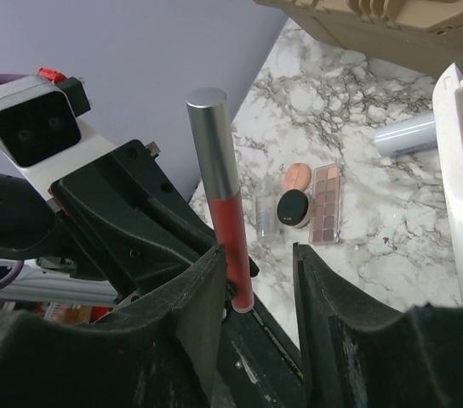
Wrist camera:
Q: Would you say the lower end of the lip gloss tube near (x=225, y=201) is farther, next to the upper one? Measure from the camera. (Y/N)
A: Y
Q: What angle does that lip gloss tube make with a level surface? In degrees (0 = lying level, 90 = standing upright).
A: 44 degrees
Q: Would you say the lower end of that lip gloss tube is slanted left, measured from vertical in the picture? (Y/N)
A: N
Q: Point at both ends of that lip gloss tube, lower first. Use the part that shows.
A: (x=246, y=311) and (x=204, y=88)
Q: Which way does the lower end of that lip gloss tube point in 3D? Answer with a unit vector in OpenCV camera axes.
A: x=0.12, y=0.72, z=0.68
